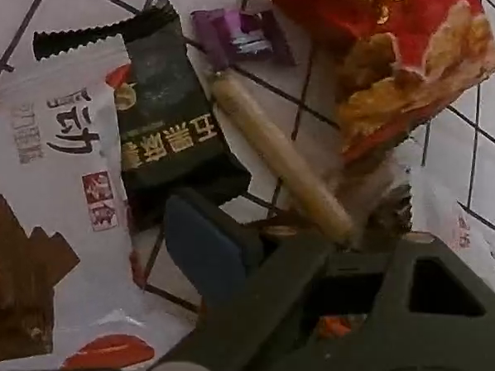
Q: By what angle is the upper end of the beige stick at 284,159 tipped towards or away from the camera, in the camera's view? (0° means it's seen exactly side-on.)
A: towards the camera by 9°
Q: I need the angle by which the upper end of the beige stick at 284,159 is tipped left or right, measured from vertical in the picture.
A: left by 39°
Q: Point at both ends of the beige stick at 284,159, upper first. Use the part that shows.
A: 216,77 and 349,242
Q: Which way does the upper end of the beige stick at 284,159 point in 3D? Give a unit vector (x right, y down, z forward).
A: (-0.63, -0.76, -0.14)
